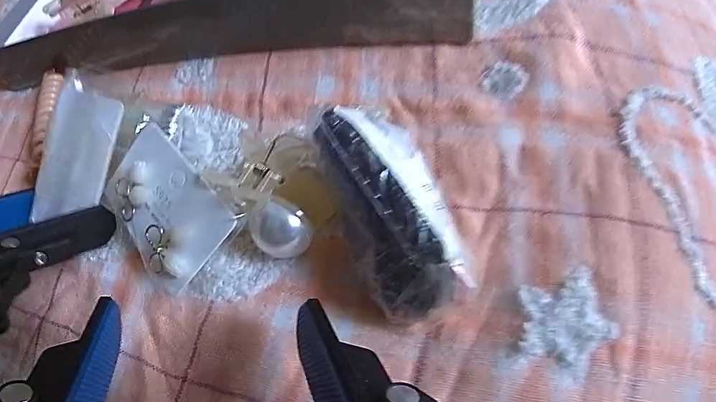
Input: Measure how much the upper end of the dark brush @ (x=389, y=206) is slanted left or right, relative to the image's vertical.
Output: Left by 24°
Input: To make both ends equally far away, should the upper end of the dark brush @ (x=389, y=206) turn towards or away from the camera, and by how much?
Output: Turn it towards the camera by 15°
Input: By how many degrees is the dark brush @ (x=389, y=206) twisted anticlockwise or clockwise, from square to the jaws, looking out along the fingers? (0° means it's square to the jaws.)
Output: Anticlockwise by 20°
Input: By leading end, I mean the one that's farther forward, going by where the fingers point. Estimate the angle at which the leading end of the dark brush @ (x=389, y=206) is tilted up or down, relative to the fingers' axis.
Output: Up by 51°
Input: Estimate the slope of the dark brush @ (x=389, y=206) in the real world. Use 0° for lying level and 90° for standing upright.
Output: 14°
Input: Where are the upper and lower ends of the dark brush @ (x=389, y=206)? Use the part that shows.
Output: (x=339, y=103) and (x=432, y=312)
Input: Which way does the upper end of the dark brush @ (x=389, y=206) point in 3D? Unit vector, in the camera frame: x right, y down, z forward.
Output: (-0.39, -0.88, 0.28)
